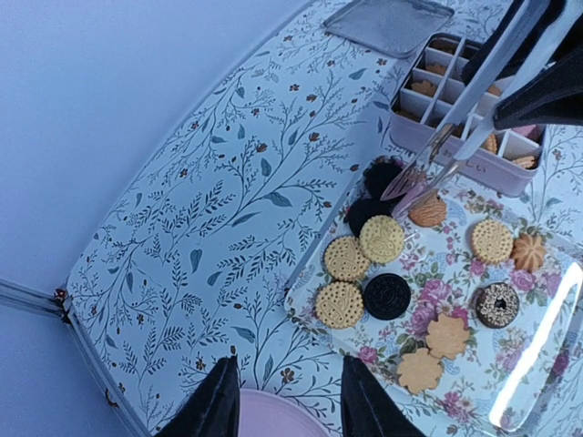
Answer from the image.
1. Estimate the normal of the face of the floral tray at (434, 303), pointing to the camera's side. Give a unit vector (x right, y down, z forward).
(-0.29, -0.38, -0.88)
